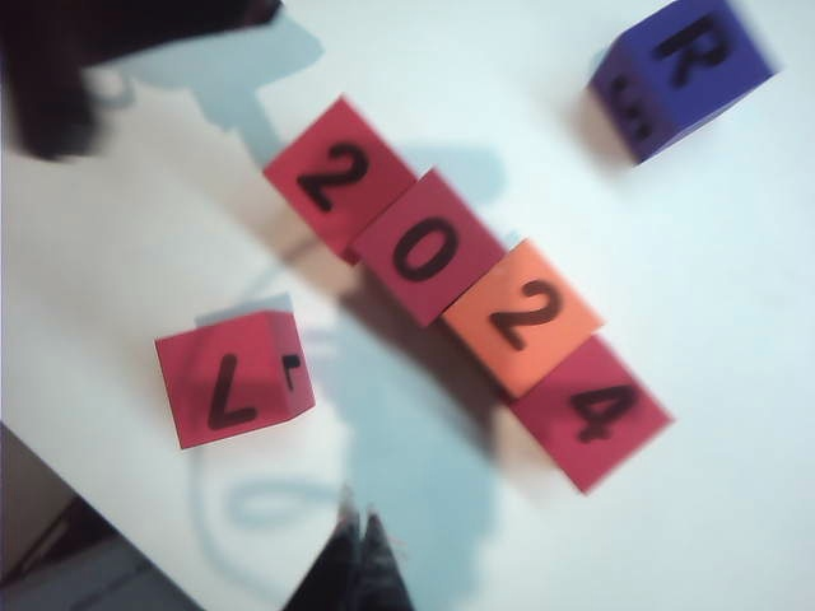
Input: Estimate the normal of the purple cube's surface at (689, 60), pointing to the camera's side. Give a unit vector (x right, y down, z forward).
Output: [-0.06, 0.00, -1.00]
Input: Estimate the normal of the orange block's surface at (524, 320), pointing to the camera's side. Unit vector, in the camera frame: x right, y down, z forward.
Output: [-0.05, -0.01, -1.00]
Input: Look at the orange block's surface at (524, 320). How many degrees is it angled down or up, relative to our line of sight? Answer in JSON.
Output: {"direction": "down", "degrees": 1}
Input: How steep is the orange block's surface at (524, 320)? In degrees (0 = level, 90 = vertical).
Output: 1 deg
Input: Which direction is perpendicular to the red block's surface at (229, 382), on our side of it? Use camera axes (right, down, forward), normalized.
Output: [-0.03, -0.02, -1.00]
